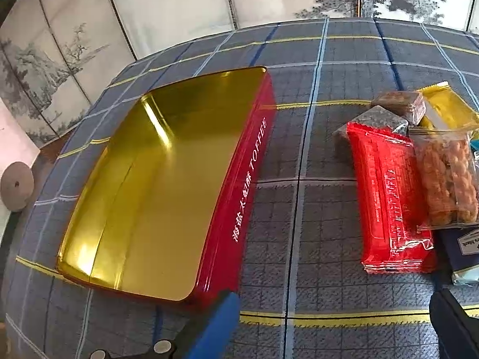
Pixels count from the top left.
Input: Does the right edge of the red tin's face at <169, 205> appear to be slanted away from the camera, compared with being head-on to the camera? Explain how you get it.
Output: Normal (right, down, forward): (-0.32, -0.60, -0.73)
Result: No
